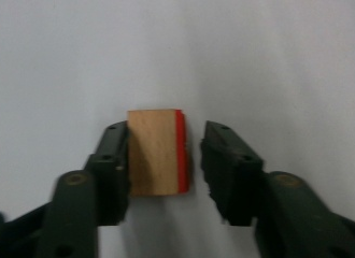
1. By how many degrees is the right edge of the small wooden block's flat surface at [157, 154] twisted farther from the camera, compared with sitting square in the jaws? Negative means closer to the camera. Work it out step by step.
Normal (right, down, forward): [0.08, -0.11, -0.99]
Line between the fingertips: [0.99, 0.01, 0.15]
Result: -4
